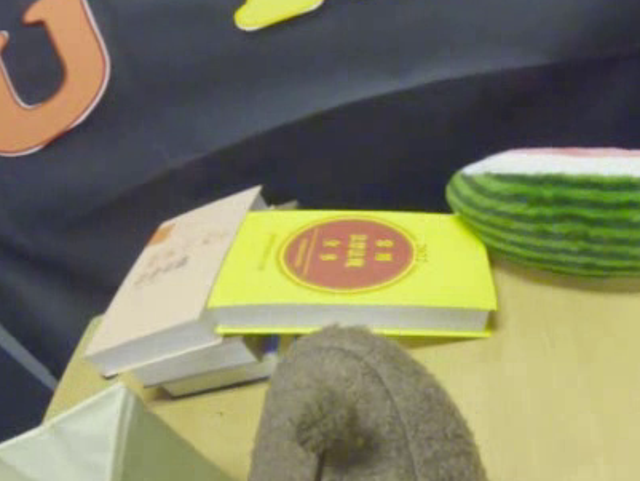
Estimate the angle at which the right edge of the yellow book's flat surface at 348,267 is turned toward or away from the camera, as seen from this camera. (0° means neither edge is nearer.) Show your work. Normal (right, down, forward): [-0.06, -0.83, -0.55]
Result: toward the camera by 3°
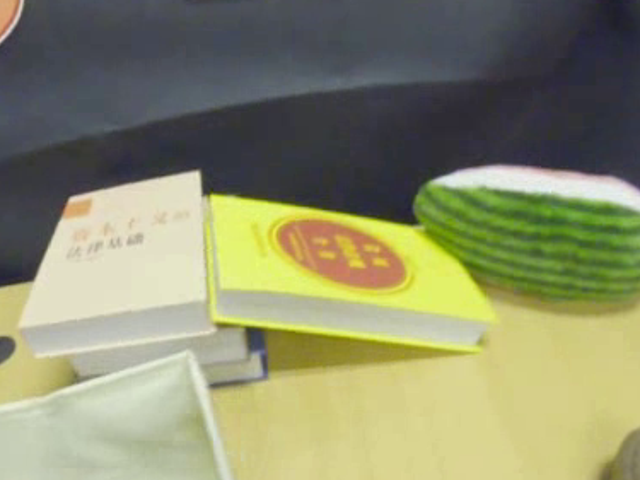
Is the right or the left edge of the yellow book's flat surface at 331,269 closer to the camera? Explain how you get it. Normal (right, down, forward): [0.27, -0.85, -0.45]
Result: the left edge
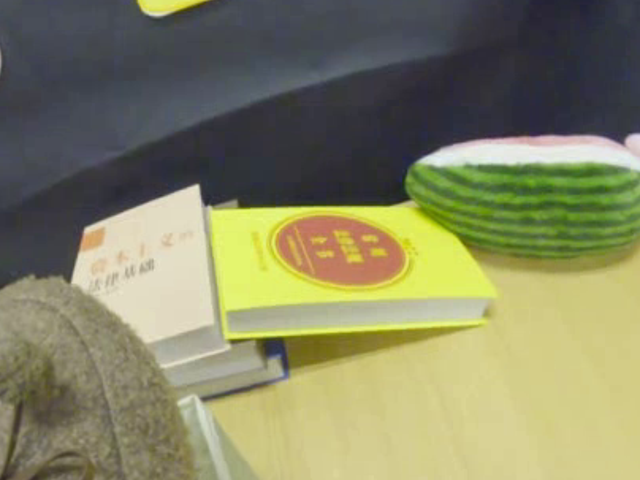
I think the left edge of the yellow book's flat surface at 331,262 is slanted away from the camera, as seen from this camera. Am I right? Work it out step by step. Normal (right, down, forward): [0.10, -0.85, -0.52]
Result: no
